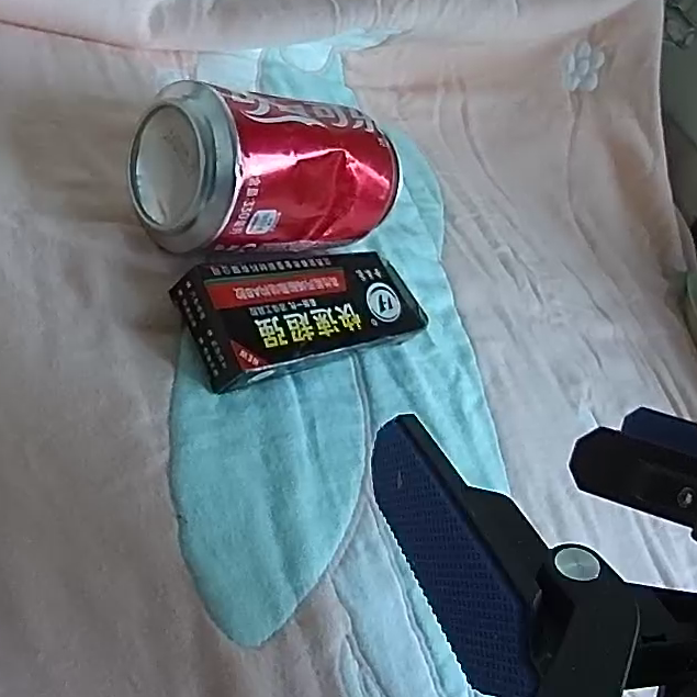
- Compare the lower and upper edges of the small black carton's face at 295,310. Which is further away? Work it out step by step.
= Normal (right, down, forward): [0.63, -0.48, -0.62]
Result: The upper edge
